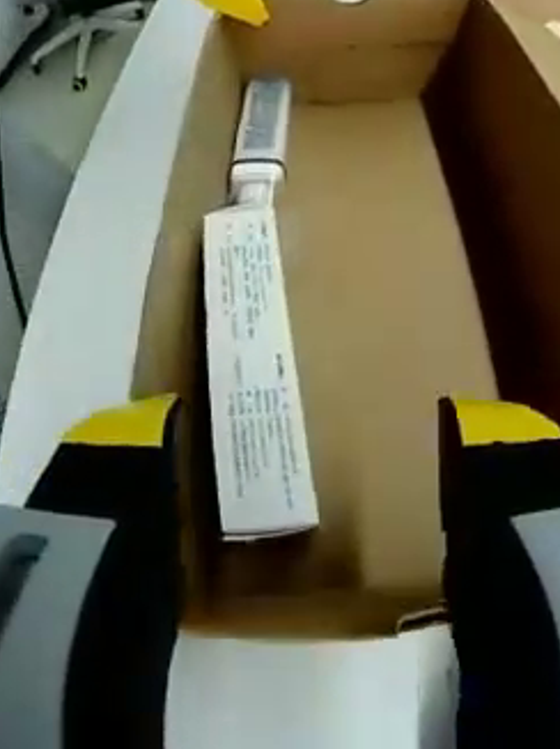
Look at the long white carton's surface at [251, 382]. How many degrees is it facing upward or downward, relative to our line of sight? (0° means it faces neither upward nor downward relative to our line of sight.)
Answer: 19° upward
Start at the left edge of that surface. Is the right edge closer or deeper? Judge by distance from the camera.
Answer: Closer
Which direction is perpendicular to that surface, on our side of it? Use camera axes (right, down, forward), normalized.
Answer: [-0.11, -0.33, -0.94]
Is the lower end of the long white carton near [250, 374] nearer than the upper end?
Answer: Yes
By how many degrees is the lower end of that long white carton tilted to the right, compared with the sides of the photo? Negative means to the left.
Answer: 6
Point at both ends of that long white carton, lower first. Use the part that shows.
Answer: [270, 537] and [236, 207]
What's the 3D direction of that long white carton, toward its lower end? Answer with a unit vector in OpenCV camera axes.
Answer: [0.12, 0.93, -0.34]
